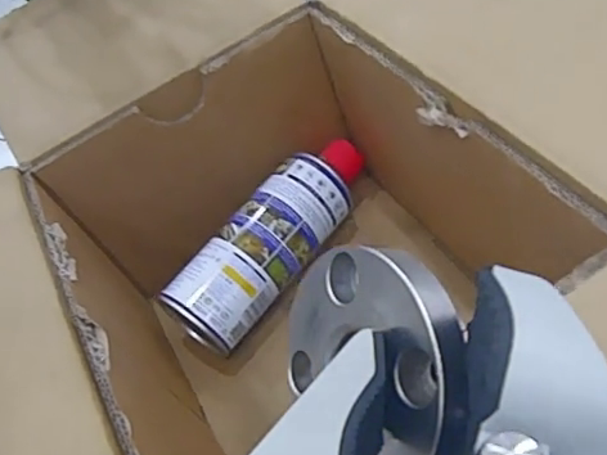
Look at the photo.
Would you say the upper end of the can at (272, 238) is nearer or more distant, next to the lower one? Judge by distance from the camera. More distant
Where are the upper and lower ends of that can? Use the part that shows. (353, 145) and (189, 333)
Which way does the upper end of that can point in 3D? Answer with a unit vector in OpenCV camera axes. x=0.61, y=-0.71, z=0.36
